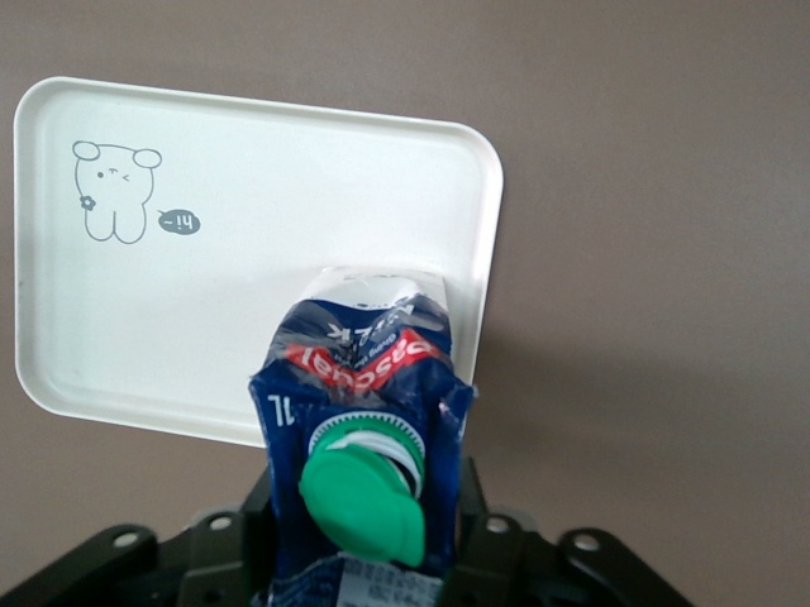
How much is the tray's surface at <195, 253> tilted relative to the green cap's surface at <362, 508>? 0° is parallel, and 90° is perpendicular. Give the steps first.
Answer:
Normal (right, down, forward): (-0.08, 0.13, -0.99)
Other normal: (-0.21, 0.30, -0.93)
Result: 13°.
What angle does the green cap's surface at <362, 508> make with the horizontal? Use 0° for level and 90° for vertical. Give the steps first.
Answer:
Normal (right, down, forward): (-0.21, 0.30, -0.93)
Up: (-0.07, 0.13, -0.99)
Result: 13°.
